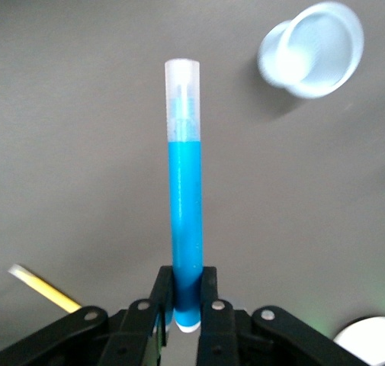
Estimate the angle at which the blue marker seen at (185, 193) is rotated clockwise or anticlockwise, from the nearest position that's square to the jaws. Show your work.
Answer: Ends: lower (189, 332); upper (181, 59)
Axis, upper to lower (right, down, forward): (0.02, 0.99, 0.16)
Fingers: (0.02, -0.11, 0.99)
Result: 0°
